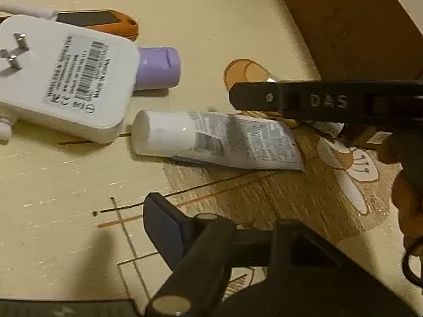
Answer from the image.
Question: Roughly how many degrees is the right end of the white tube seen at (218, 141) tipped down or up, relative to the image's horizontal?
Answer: down by 6°

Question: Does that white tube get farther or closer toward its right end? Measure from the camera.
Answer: farther

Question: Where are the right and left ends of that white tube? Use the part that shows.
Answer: (306, 150) and (130, 131)

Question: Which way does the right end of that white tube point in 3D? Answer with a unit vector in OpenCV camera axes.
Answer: (0.77, 0.06, 0.63)

